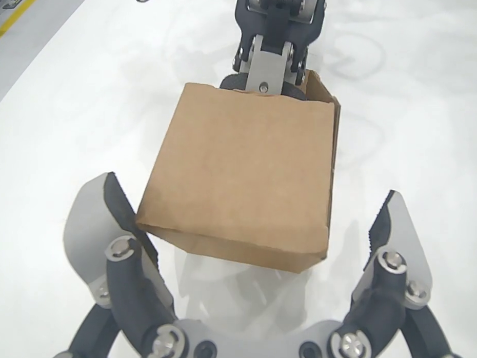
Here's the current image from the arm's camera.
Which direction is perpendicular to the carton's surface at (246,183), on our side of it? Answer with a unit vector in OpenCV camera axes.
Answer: x=-0.07, y=-0.42, z=-0.91
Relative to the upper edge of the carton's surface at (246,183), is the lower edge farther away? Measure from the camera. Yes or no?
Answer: no
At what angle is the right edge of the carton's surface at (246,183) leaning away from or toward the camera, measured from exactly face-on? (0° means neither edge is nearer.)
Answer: toward the camera by 3°
